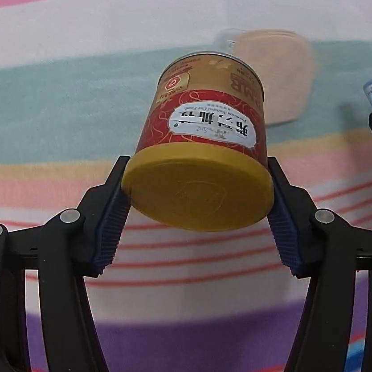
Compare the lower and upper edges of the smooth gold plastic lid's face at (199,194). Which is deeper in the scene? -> The lower edge.
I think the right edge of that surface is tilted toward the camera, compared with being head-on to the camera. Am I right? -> Yes.
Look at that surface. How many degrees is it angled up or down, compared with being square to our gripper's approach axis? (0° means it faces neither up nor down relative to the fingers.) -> Down by 22°.
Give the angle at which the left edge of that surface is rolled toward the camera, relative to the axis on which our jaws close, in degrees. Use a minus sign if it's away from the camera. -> -6
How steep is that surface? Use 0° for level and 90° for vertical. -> 65°.
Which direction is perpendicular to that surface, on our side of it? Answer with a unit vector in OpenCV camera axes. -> (-0.13, 0.82, -0.55)
